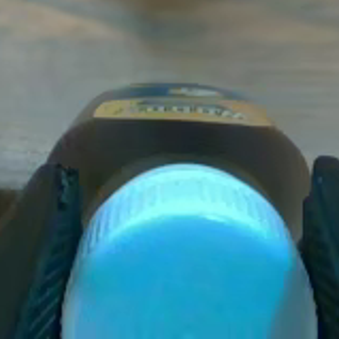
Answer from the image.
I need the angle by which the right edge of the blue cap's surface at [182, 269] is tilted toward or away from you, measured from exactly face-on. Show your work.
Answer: Normal (right, down, forward): (0.09, 0.19, -0.98)
Result: 6 degrees away from me.
